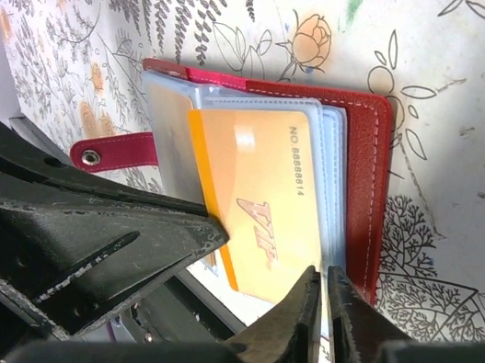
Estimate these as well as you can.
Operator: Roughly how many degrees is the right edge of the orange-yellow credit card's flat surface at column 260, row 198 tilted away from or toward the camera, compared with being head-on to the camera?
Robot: toward the camera by 43 degrees
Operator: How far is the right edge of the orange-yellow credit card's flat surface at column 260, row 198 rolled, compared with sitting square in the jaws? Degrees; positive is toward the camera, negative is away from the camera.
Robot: 30
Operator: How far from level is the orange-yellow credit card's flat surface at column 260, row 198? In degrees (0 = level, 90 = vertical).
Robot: 14 degrees
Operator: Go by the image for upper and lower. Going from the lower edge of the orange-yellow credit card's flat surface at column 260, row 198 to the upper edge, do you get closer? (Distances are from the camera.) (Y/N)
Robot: Y
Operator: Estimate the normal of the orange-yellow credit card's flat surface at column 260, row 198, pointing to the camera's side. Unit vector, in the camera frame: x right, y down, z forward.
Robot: [-0.66, 0.35, -0.67]
